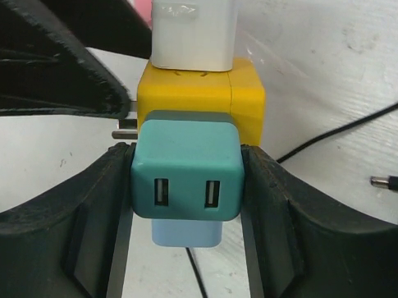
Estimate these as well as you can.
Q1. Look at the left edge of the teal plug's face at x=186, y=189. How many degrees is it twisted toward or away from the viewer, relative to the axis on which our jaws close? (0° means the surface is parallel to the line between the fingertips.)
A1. 0 degrees.

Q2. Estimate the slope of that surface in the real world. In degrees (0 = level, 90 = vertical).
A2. 44 degrees.

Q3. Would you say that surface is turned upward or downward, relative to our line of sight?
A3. Down.

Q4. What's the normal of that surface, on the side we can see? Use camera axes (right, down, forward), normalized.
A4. (0.02, 0.37, -0.93)

